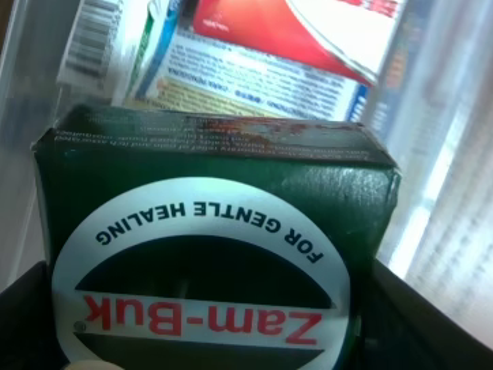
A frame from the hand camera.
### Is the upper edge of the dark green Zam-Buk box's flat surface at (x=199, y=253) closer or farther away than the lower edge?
Closer.

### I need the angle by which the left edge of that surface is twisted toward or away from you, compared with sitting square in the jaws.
1 deg away.

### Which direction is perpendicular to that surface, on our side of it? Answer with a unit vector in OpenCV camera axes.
[0.08, 0.41, -0.91]

